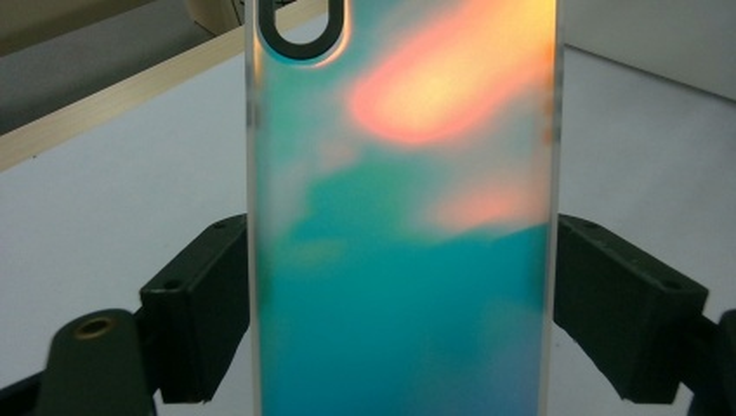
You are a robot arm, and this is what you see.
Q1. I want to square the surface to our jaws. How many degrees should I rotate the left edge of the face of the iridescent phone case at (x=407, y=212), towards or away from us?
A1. Turn it away from us by 1°.

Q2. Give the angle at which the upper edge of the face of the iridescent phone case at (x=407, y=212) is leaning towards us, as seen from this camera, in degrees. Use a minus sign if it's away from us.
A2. 8

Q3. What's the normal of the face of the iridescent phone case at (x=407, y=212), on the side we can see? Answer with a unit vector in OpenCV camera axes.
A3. [0.02, 0.13, -0.99]

